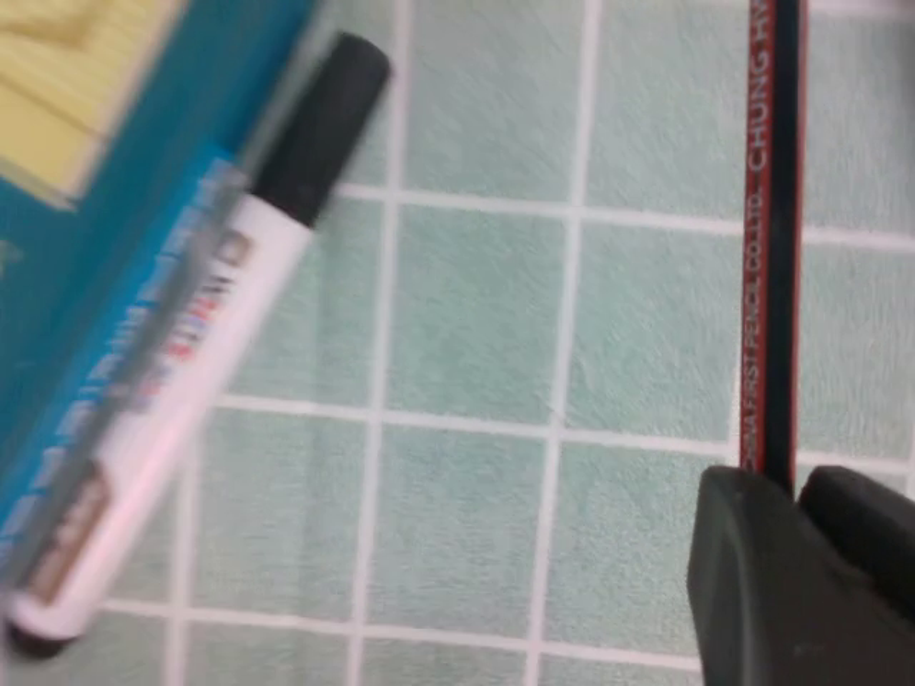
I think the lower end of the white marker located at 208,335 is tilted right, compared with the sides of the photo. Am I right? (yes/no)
no
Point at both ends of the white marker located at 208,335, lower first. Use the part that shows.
28,652 and 372,45
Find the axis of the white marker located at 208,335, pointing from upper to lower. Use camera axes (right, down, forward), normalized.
(-0.51, 0.86, 0.05)
